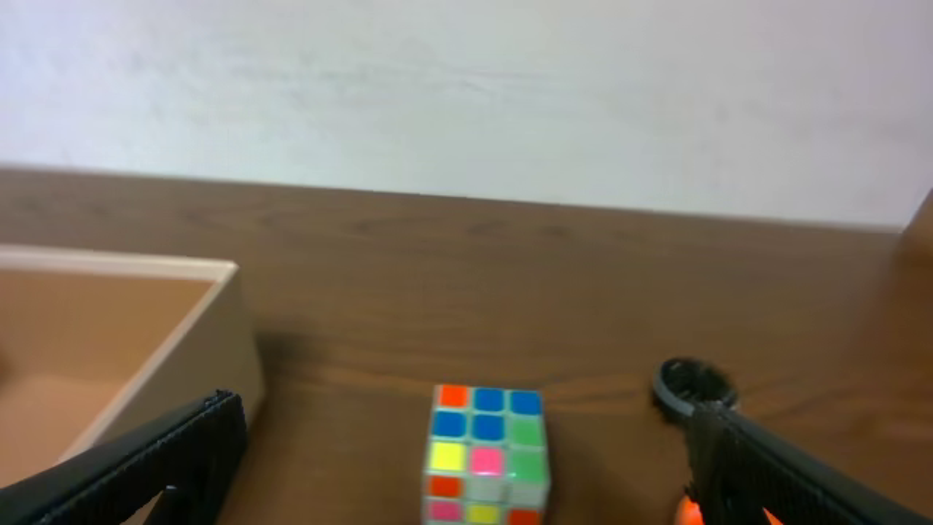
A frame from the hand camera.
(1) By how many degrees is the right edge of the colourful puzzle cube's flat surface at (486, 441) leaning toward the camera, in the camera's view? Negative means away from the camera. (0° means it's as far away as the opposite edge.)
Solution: -6
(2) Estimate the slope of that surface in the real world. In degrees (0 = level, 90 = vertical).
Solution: 0 degrees
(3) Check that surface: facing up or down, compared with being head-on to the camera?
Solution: Up
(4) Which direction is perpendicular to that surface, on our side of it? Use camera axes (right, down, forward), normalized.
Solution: (0.05, -0.86, -0.52)
